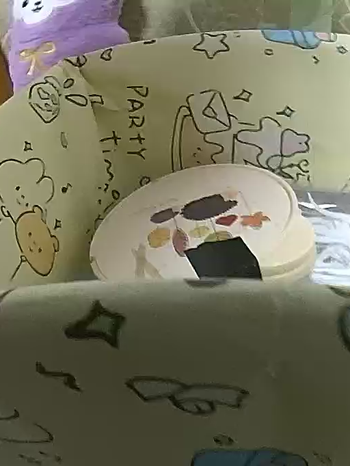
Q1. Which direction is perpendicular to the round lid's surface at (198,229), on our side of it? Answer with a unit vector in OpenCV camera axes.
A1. [-0.28, -0.75, -0.60]

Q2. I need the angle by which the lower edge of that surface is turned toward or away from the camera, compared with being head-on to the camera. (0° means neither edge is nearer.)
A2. 52° toward.

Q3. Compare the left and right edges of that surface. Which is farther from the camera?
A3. Left.

